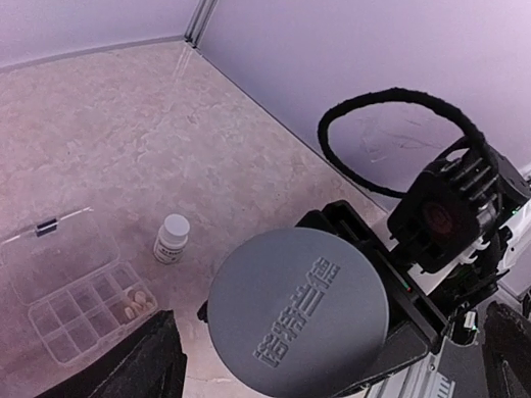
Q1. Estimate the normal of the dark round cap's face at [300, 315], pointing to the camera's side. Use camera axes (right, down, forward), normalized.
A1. x=-0.06, y=-0.42, z=-0.91

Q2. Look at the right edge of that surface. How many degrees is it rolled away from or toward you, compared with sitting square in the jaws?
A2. away from me by 6 deg

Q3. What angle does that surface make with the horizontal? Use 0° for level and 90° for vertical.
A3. 33 deg

